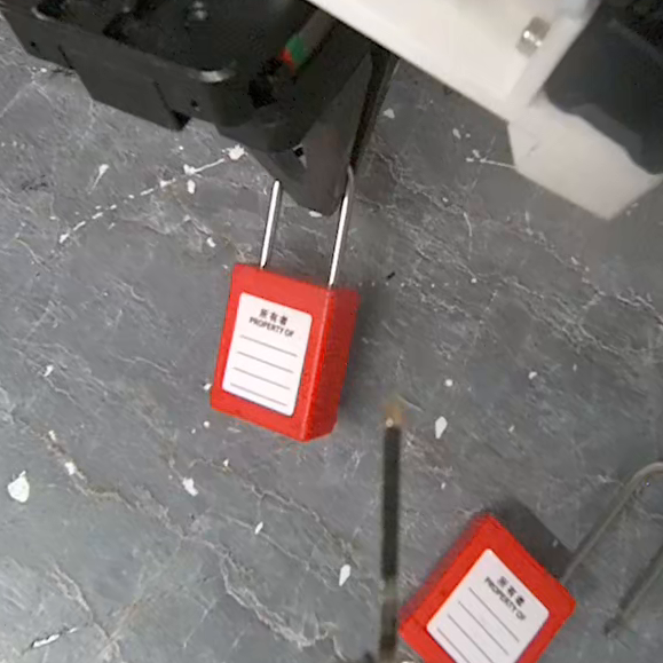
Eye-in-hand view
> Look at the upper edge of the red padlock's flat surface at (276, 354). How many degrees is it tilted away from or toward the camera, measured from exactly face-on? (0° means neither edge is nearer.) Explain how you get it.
Normal (right, down, forward): (-0.17, -0.03, -0.98)
Result: 0 degrees
